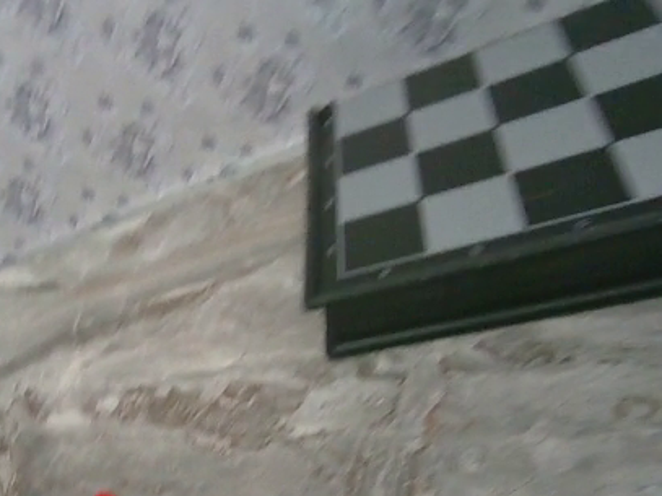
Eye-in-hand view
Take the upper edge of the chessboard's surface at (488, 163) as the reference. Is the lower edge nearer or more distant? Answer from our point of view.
nearer
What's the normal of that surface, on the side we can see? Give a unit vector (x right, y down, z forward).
[-0.29, -0.72, -0.63]
